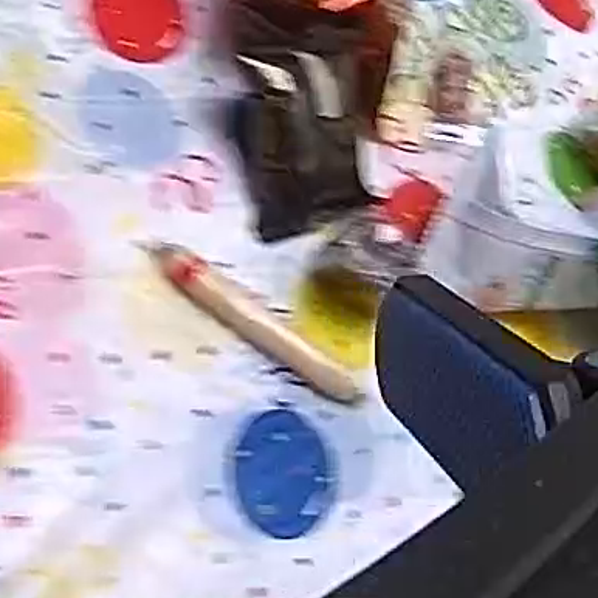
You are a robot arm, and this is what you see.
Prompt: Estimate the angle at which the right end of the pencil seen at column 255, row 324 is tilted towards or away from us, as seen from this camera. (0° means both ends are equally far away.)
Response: 3 degrees away from us

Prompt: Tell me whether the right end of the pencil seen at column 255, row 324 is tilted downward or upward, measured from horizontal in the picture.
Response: Downward

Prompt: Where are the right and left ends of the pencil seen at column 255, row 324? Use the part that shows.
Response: column 360, row 402 and column 150, row 245

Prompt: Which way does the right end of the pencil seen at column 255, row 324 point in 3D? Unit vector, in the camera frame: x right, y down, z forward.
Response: [0.80, 0.60, 0.06]

